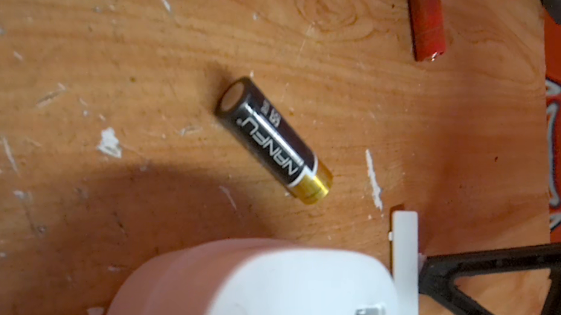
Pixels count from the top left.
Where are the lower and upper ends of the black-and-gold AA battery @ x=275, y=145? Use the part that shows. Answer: x=323, y=197 and x=226, y=90
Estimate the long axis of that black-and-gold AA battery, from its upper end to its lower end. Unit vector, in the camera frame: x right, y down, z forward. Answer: [0.59, 0.59, 0.55]
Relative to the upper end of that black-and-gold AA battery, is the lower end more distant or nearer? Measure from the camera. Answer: more distant
